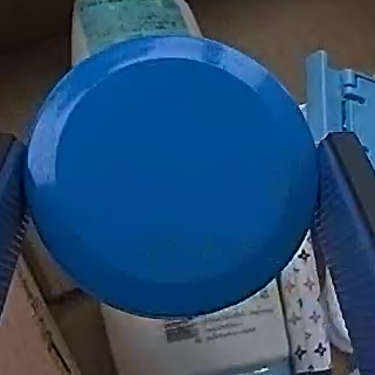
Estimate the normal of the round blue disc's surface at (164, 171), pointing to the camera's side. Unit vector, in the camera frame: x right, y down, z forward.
x=0.08, y=-0.09, z=-0.99
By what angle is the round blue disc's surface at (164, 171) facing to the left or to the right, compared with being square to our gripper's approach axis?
Right by 3 degrees.
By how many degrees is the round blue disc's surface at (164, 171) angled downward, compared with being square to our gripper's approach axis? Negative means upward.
-38
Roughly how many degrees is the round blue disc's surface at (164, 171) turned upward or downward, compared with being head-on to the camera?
Up by 6 degrees.
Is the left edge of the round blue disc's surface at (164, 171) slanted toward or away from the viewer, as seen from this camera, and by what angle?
Toward by 3 degrees.
